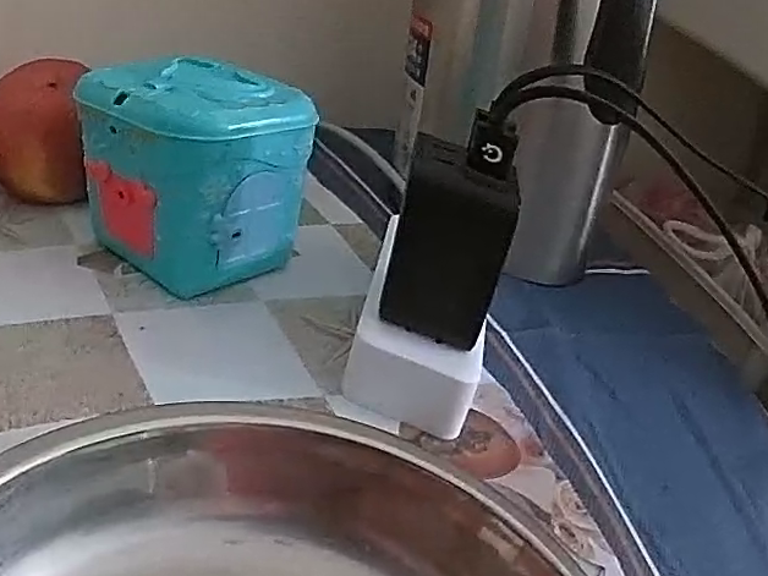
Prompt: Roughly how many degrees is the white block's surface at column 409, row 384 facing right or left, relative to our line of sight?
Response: 11° left.

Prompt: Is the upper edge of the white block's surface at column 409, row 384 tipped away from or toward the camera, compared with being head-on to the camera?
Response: Toward the camera.

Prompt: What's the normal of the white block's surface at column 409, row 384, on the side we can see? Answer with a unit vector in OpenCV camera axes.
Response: (-0.16, 0.43, -0.89)

